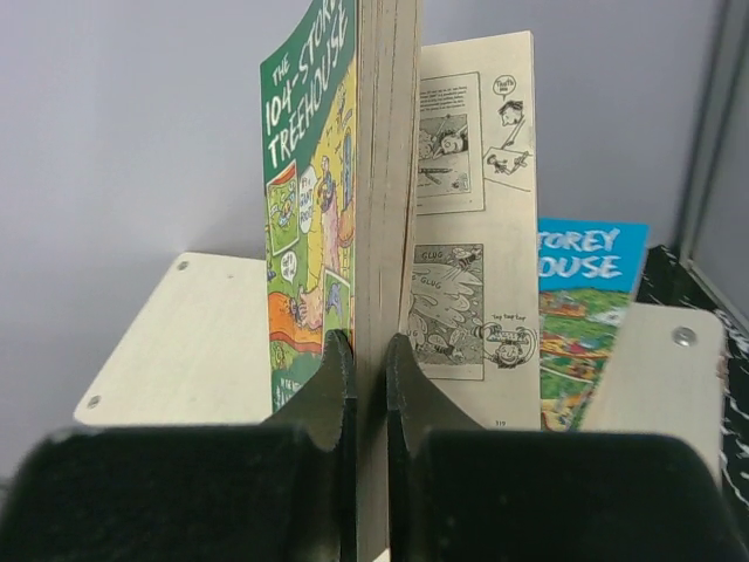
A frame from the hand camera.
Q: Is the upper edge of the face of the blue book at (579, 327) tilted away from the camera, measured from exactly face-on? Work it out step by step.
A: Normal (right, down, forward): (-0.35, -0.53, -0.77)
Result: Yes.
